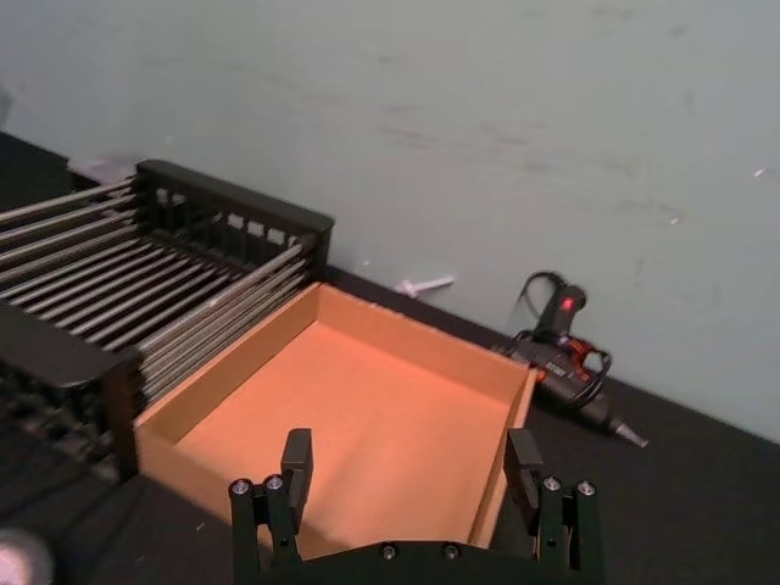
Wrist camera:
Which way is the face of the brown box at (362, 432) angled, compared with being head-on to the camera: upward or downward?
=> upward
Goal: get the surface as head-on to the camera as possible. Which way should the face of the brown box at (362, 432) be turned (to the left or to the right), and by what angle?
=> turn it to the left by 11°
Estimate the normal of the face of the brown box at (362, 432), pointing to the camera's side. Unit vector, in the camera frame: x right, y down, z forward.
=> (0.17, -0.85, -0.50)
